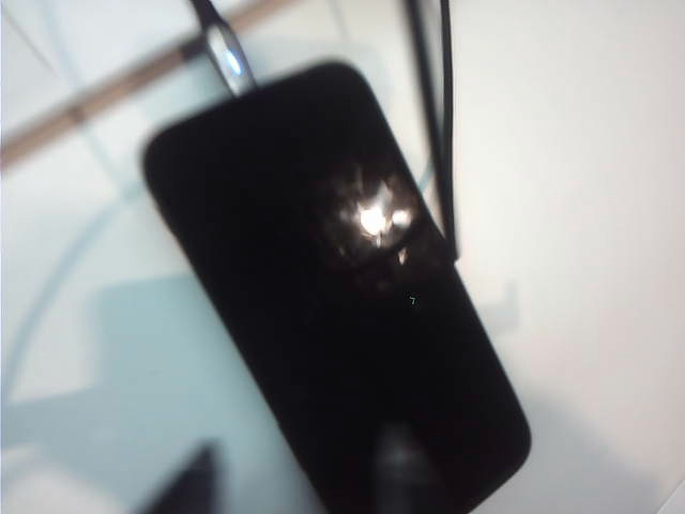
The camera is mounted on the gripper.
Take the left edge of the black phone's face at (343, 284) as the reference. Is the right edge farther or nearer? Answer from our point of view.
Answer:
farther
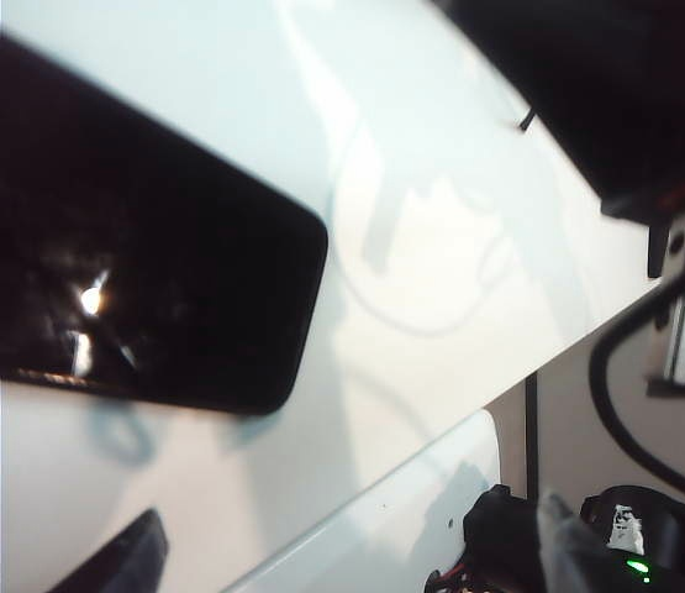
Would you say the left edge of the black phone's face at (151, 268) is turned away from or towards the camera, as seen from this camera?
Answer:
towards
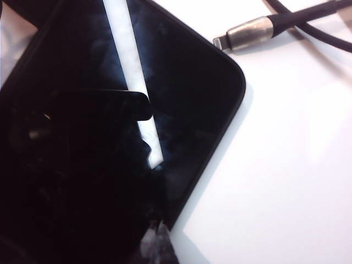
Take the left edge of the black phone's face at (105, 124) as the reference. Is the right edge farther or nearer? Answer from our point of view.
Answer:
nearer
